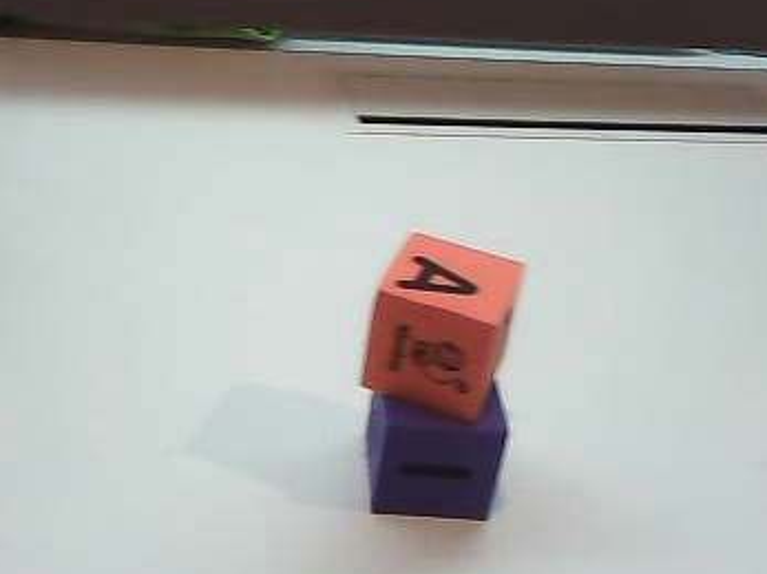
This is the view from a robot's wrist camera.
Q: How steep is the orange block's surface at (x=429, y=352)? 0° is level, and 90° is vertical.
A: 89°
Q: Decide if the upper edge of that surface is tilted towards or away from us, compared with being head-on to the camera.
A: towards us
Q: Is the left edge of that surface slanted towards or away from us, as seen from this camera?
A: away from us
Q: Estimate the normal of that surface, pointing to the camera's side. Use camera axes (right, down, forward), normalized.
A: [-0.34, 0.49, -0.81]
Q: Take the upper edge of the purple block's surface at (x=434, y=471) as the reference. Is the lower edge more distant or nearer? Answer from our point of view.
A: more distant
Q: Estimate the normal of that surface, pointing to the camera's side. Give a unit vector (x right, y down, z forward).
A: [0.05, 0.56, -0.83]
